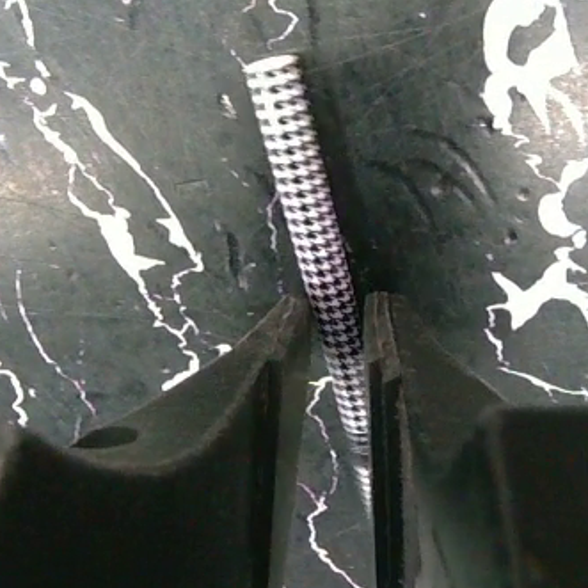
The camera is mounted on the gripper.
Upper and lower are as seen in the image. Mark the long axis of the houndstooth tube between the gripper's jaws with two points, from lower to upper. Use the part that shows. column 377, row 508 and column 274, row 56
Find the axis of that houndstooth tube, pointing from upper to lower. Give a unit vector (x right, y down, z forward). x=0.22, y=0.86, z=0.47
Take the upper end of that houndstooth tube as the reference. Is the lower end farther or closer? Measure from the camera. Farther
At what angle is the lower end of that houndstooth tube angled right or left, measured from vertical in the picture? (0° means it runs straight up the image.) Right by 13 deg
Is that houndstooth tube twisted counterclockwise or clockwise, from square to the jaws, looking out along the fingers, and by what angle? Counterclockwise by 12 deg
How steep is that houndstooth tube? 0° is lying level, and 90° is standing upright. 2 deg
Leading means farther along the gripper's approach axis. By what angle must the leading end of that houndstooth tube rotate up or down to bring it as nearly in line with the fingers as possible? Turn it down by 64 deg
